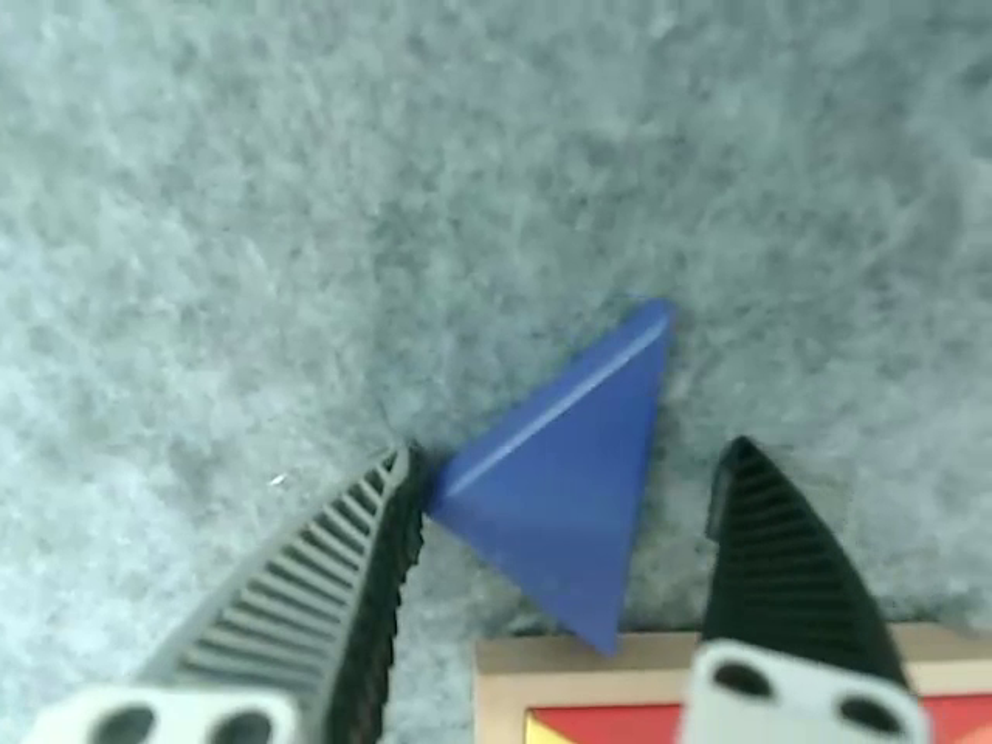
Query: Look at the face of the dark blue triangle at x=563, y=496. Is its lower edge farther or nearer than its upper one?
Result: Farther
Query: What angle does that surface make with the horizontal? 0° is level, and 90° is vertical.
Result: 3 deg
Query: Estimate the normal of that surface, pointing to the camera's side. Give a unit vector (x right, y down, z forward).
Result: x=0.00, y=0.42, z=-0.91
